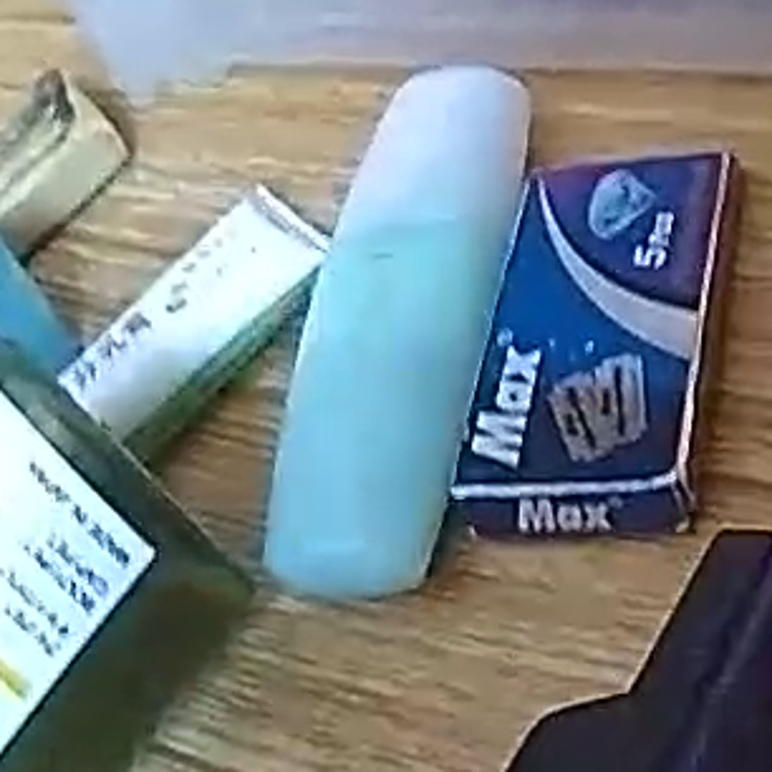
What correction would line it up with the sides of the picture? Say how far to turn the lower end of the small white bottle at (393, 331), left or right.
Turn it right by 14 deg.
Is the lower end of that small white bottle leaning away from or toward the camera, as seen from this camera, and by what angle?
Toward the camera by 32 deg.
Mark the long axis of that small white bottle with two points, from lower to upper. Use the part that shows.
(335, 604) and (467, 61)
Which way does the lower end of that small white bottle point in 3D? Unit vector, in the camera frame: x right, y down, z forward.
[-0.22, 0.85, -0.48]
